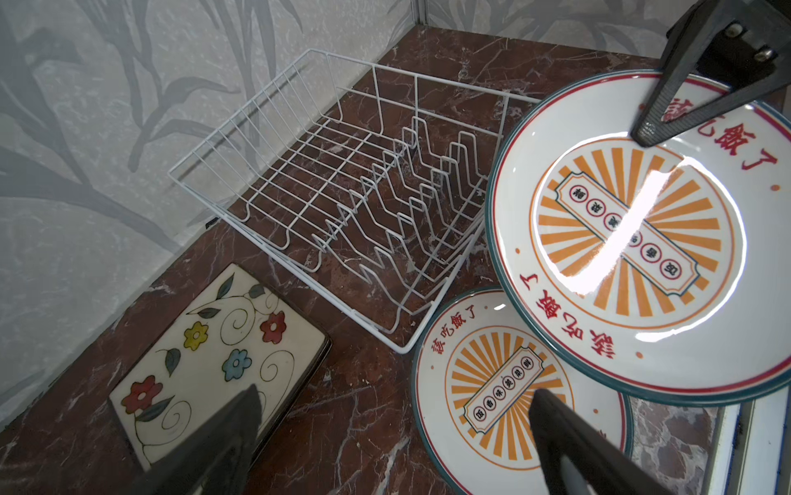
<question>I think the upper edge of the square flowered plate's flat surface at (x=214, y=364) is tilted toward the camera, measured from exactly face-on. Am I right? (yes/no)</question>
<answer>No</answer>
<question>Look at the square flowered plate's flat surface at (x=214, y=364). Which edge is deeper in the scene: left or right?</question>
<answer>Left</answer>
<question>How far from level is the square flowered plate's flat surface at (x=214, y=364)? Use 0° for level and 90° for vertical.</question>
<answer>1 degree</answer>
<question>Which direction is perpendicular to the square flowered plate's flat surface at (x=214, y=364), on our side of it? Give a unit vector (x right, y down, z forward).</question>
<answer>(-0.18, -0.52, -0.84)</answer>
